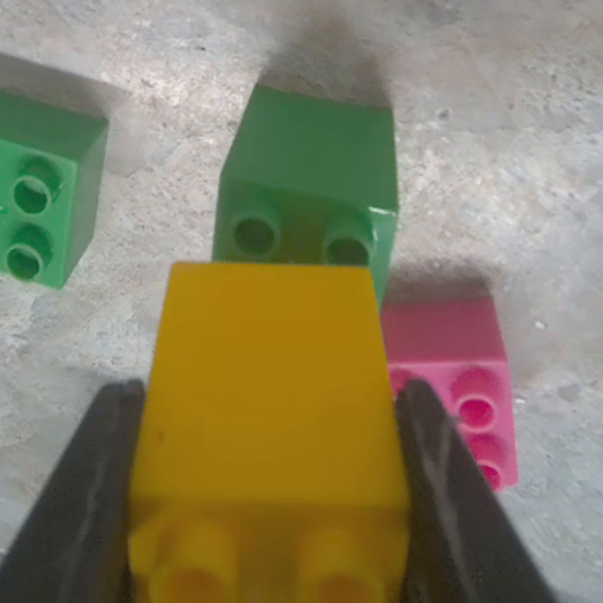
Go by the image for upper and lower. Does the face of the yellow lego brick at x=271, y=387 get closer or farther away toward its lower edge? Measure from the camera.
closer

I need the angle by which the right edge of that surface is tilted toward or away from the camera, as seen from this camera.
3° away from the camera

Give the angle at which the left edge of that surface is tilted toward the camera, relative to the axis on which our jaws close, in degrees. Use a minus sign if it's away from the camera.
2

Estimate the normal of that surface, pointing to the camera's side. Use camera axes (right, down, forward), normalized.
[0.06, -0.74, -0.67]

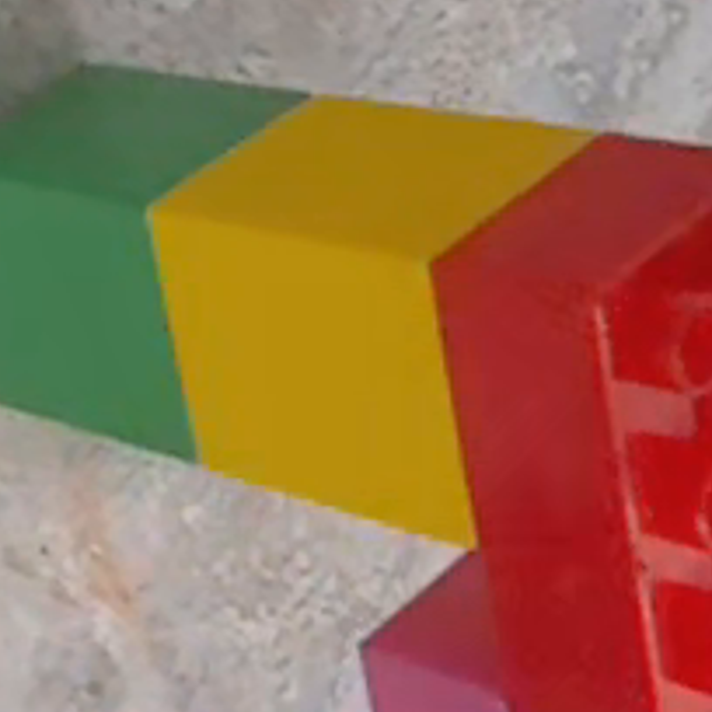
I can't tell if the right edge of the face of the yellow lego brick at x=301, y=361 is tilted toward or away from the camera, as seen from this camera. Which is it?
toward the camera

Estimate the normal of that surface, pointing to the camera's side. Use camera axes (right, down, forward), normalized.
[-0.54, 0.43, -0.72]

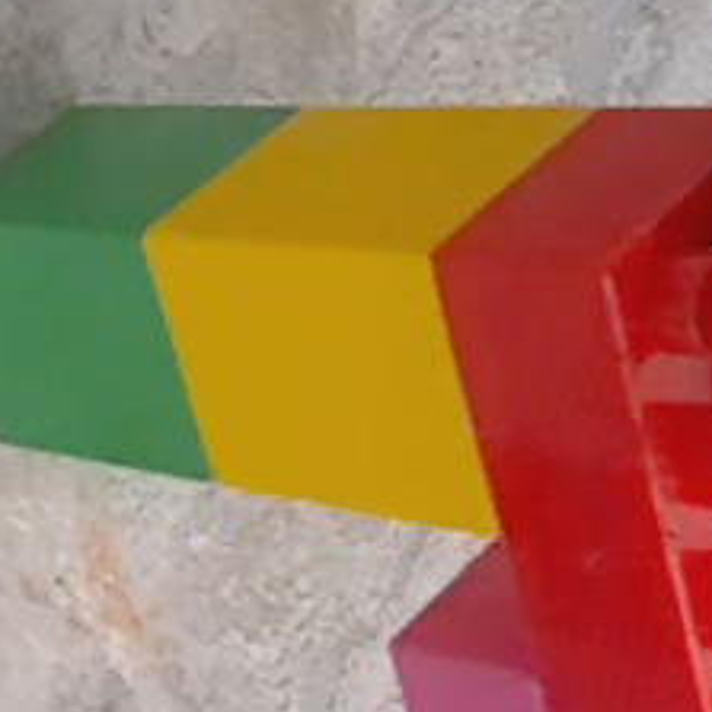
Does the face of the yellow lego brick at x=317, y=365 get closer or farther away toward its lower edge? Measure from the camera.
farther away

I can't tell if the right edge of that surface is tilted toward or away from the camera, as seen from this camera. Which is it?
toward the camera

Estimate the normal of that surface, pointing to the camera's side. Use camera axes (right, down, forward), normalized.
[-0.53, 0.46, -0.71]

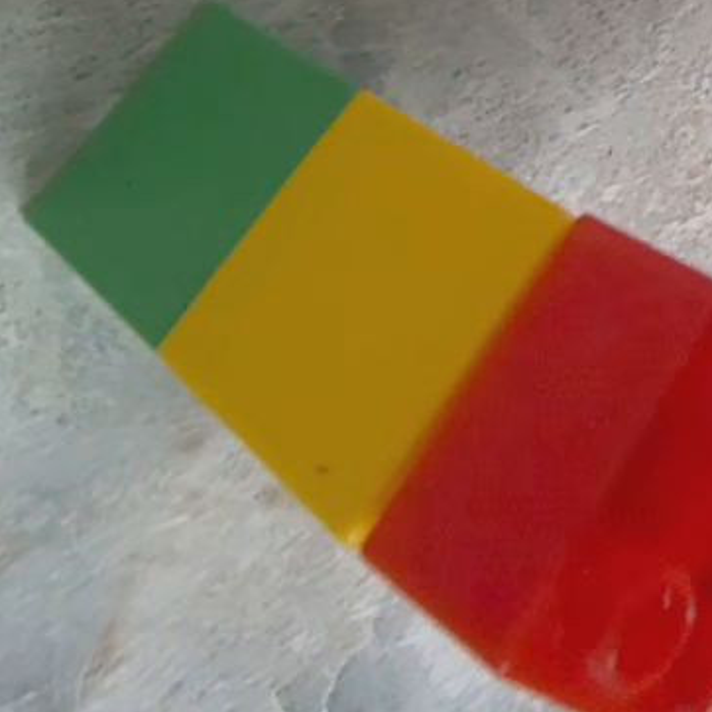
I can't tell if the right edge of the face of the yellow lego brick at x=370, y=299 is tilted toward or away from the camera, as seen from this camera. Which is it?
toward the camera

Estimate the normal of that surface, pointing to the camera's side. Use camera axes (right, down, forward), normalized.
[-0.64, -0.36, -0.68]

